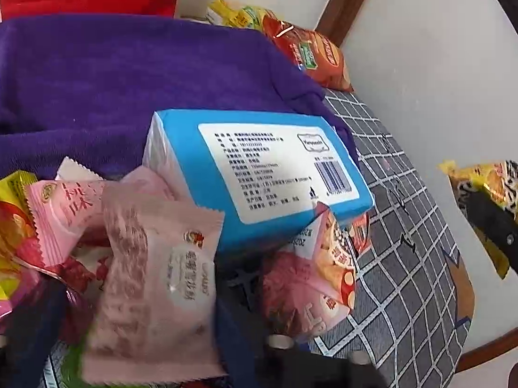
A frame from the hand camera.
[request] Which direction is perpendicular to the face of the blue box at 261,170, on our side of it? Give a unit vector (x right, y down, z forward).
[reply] x=0.51, y=-0.50, z=-0.70
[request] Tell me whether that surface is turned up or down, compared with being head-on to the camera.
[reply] up
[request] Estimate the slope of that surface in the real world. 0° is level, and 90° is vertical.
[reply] 4 degrees
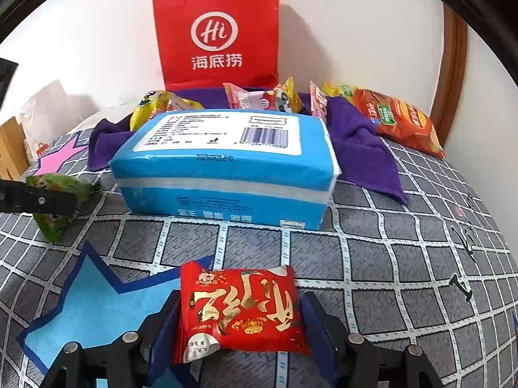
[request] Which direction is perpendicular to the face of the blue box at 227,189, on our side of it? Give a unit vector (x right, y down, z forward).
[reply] x=-0.10, y=0.61, z=-0.79
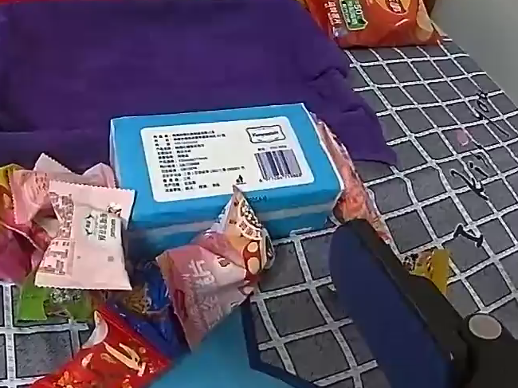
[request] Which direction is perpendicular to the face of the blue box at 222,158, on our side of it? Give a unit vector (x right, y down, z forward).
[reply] x=0.23, y=-0.56, z=-0.79
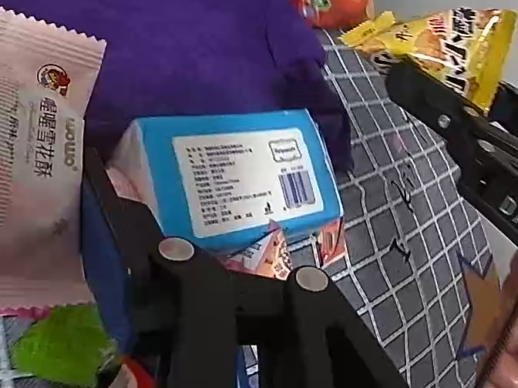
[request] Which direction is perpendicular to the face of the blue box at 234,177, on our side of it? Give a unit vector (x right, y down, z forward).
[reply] x=0.60, y=-0.35, z=-0.72
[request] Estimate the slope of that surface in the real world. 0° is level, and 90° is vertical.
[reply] 3 degrees
